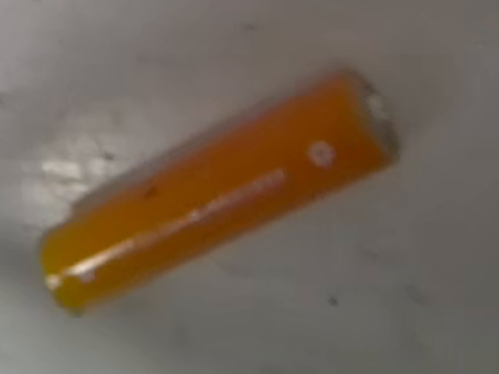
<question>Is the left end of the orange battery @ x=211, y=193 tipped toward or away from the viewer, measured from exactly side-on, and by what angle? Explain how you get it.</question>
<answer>Ends: left x=44, y=278; right x=383, y=105
Axis, right to left (right, down, forward): [-0.84, 0.41, 0.36]
Result: 24° away from the viewer</answer>
